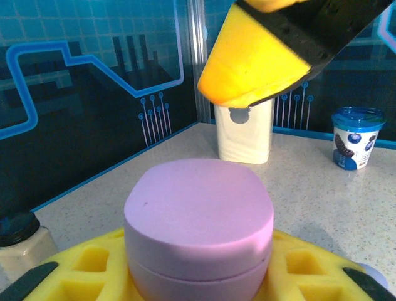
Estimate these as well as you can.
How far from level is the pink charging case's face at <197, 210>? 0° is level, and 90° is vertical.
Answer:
6 degrees
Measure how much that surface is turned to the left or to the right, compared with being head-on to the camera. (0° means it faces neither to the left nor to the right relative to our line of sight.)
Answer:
right by 1 degree
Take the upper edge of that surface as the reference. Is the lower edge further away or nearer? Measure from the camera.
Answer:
nearer
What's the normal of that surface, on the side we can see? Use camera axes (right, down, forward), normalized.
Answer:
[0.01, -0.92, -0.40]
